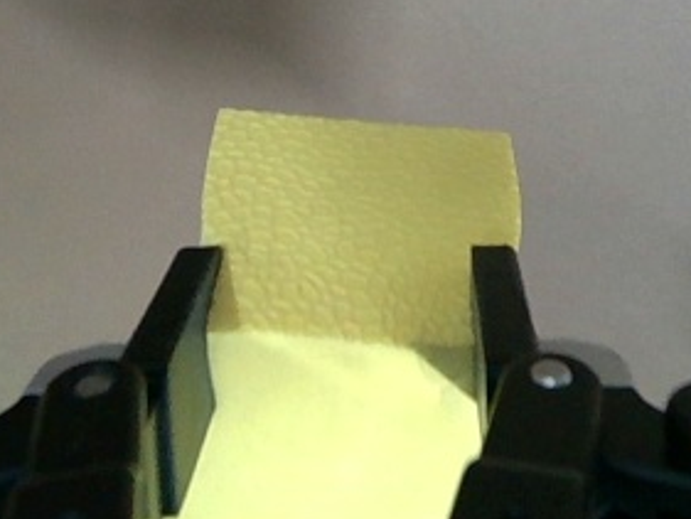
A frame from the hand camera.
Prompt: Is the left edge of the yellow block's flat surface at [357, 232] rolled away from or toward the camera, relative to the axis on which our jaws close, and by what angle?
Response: 6 degrees toward

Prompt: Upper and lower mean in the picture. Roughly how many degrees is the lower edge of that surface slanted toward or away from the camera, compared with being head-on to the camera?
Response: 42 degrees toward

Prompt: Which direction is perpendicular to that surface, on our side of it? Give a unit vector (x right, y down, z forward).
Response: [0.06, -0.64, -0.76]

